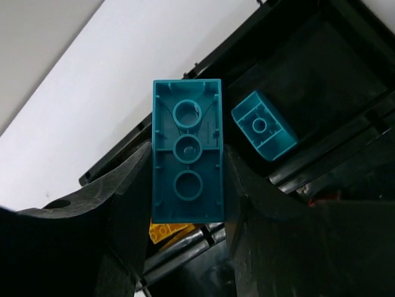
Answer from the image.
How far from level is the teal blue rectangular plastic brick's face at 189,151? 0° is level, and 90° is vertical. 30°
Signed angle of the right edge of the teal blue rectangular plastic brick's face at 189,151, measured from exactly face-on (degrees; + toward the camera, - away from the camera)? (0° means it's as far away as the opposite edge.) 2
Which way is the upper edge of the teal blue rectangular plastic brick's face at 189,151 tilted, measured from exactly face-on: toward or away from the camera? away
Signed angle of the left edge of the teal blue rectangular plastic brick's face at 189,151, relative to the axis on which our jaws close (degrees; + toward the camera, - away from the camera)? 1
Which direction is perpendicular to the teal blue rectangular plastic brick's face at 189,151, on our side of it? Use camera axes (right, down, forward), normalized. x=0.00, y=-0.15, z=-0.99
